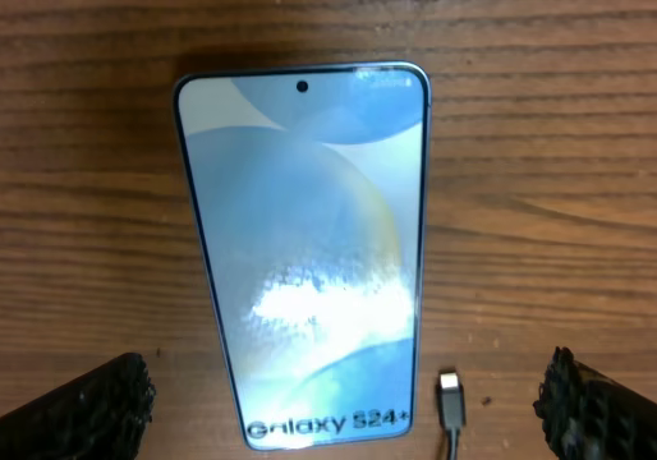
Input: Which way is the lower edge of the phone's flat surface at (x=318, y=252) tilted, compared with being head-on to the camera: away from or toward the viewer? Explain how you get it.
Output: Normal (right, down, forward): (0.06, 0.42, -0.91)
Result: away from the viewer
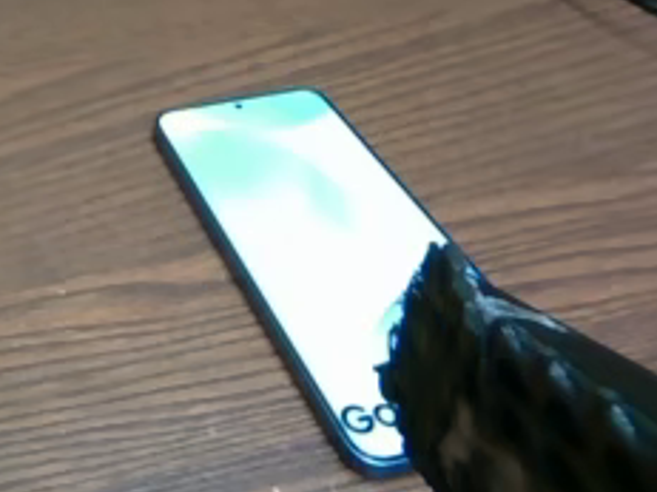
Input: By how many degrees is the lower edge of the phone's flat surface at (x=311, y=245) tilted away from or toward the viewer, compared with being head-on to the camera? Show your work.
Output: Normal (right, down, forward): (0.19, -0.69, -0.70)
Result: 44 deg toward the viewer
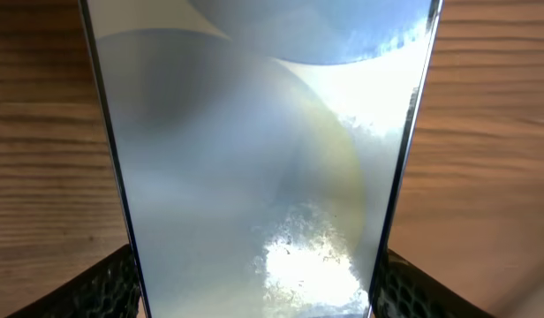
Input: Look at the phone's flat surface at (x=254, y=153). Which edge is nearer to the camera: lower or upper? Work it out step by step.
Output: Normal (right, down, forward): (0.04, 0.38, -0.92)
Result: the upper edge
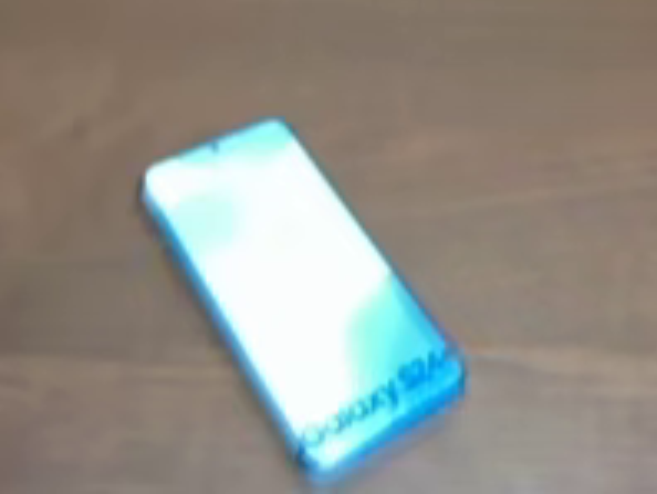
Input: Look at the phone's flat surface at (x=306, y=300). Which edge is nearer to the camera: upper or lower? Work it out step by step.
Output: Normal (right, down, forward): (0.08, -0.57, -0.81)
Result: the lower edge
